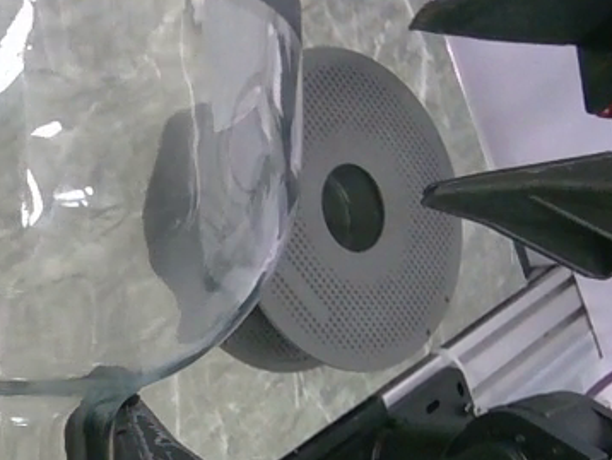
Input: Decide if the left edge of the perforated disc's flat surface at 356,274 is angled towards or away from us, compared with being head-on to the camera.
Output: towards
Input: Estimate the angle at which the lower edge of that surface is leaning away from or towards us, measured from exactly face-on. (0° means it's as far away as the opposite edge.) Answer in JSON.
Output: {"direction": "towards", "degrees": 10}
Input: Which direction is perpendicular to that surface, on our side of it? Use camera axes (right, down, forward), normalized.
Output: (0.71, -0.16, -0.68)
